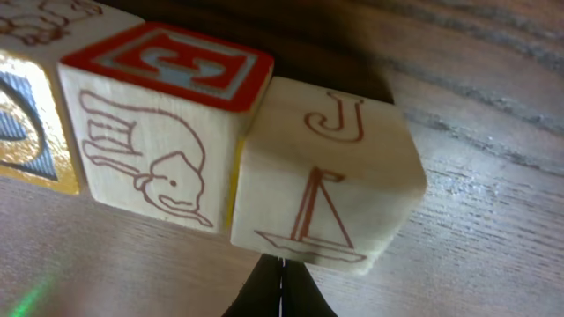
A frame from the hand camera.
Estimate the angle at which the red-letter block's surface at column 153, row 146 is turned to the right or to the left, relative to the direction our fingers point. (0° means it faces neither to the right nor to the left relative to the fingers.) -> left by 9 degrees
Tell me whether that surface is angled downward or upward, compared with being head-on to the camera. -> down
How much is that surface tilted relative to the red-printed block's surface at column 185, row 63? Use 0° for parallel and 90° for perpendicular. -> 87 degrees
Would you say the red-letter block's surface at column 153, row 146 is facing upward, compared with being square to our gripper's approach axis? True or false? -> false
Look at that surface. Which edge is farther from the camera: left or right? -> left
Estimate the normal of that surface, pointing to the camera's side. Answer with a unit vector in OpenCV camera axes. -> (-0.15, 0.56, -0.81)
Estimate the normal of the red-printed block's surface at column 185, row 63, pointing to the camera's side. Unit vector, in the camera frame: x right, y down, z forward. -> (0.23, -0.75, -0.62)
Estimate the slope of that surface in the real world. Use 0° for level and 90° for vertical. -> 89 degrees
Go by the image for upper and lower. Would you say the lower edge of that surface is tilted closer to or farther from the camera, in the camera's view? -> closer
